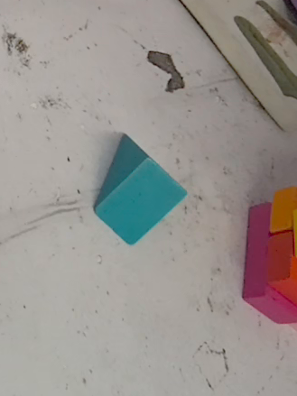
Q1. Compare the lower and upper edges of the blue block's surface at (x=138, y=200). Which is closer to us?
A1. The upper edge

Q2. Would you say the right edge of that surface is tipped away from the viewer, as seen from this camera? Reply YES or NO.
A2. YES

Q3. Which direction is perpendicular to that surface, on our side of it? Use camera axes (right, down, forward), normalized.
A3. (0.32, 0.34, -0.89)

